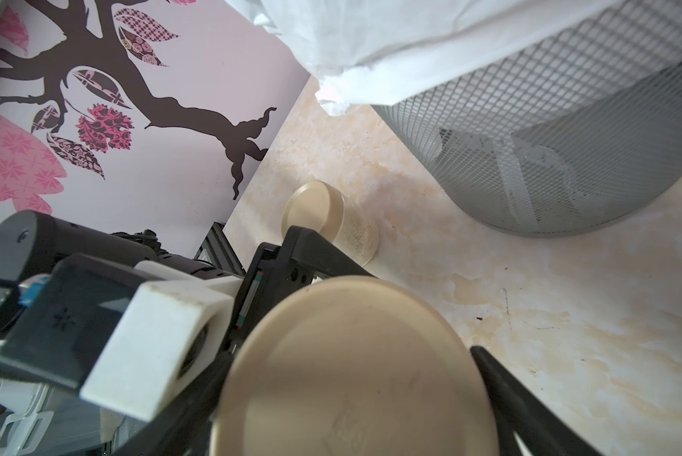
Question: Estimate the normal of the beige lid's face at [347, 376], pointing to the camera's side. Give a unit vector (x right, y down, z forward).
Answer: (-0.08, -0.31, -0.95)

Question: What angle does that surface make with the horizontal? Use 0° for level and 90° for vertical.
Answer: 34 degrees.

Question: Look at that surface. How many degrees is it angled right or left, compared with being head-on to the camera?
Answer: Left by 3 degrees.

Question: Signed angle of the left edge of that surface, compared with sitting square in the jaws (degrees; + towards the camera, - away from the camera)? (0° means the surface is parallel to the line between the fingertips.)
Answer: -2

